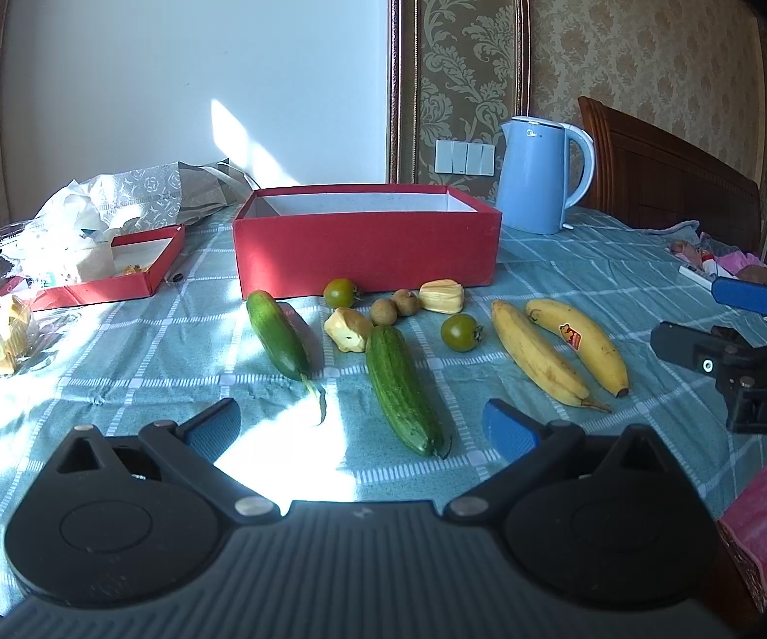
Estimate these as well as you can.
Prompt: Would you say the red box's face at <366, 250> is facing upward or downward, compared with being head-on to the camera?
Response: downward

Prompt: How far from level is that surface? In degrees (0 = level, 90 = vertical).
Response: 88 degrees

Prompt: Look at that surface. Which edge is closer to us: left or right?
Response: the left edge

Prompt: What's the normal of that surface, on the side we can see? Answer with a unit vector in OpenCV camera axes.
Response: (0.21, 0.50, -0.84)

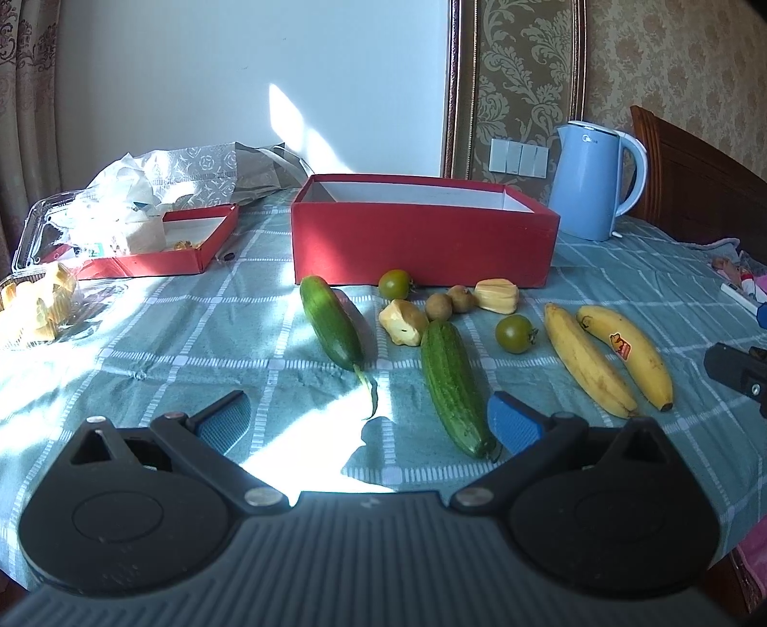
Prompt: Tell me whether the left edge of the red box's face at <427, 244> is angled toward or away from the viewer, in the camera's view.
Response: toward the viewer

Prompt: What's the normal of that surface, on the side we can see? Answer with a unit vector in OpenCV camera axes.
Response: (0.07, 0.52, -0.85)

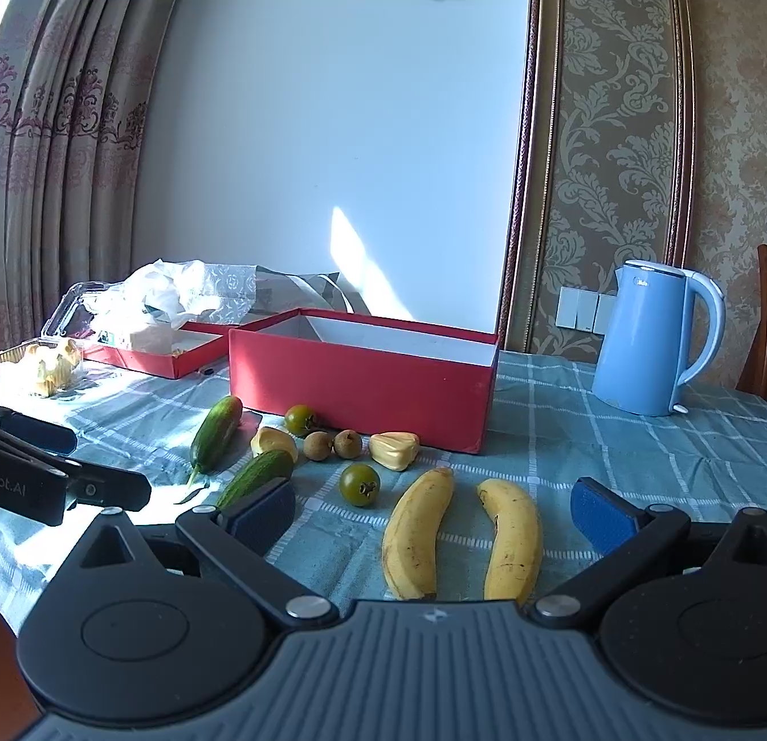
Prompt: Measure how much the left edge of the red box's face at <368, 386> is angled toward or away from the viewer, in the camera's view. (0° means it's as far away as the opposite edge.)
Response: 20 degrees away from the viewer

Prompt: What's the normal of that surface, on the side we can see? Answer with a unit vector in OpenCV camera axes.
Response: (-0.29, 0.27, -0.92)

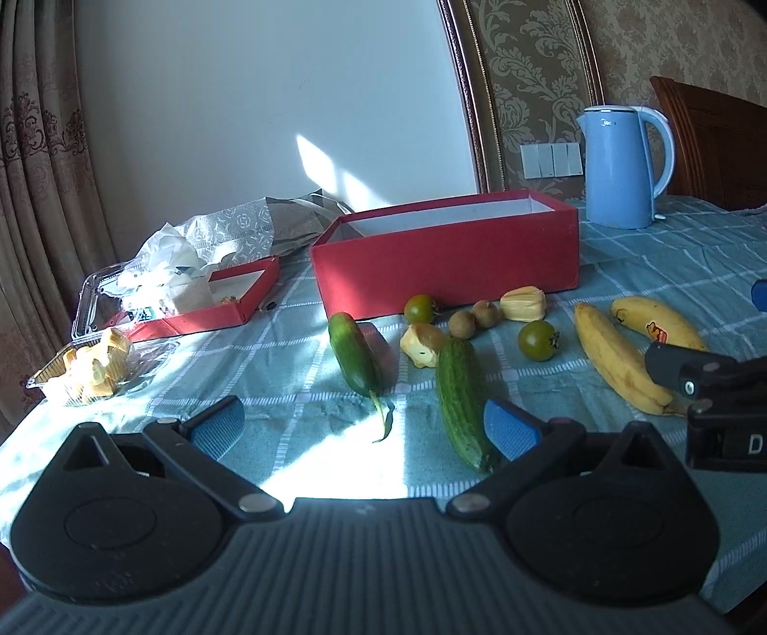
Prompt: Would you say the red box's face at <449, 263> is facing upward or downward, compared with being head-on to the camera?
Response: downward

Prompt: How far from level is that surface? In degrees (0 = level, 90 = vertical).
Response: 88 degrees

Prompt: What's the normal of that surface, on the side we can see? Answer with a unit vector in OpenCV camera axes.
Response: (-0.05, 0.45, -0.89)

